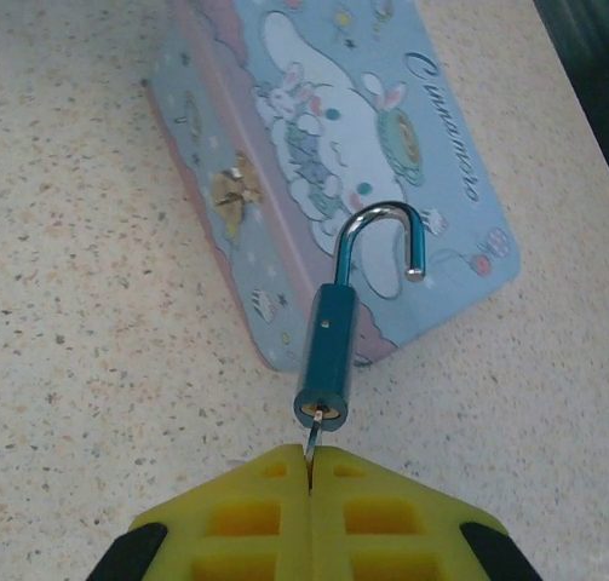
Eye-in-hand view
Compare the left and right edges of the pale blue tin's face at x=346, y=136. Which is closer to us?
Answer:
left
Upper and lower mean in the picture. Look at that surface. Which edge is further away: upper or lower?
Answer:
upper
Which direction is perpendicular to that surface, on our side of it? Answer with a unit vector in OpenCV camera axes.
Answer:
[0.48, -0.20, -0.85]
